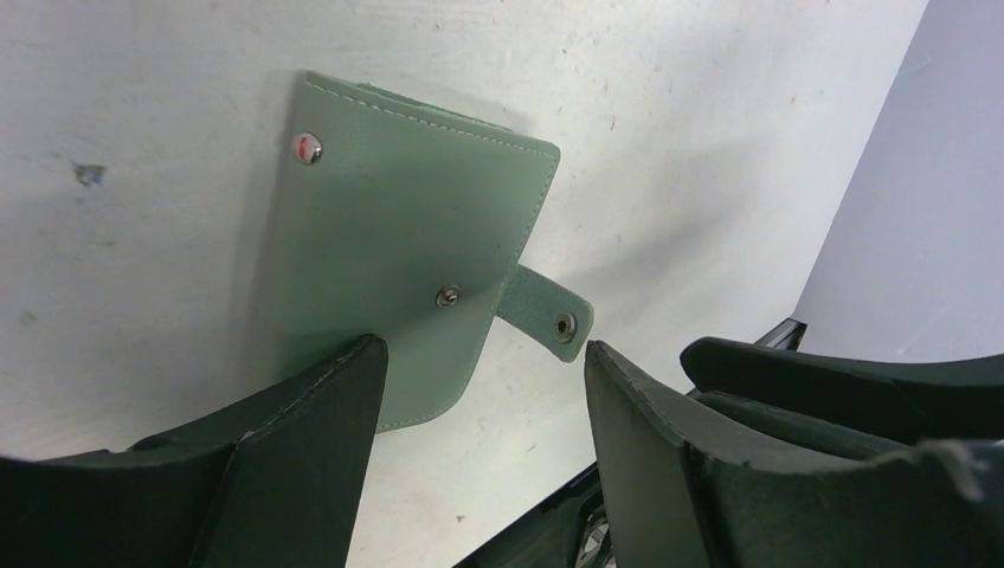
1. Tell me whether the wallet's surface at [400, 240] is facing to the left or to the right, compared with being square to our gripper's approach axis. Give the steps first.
Normal (right, down, forward): x=0.57, y=0.49, z=-0.66
Fingers: x=0.01, y=-0.77, z=0.64
Result: To the right.
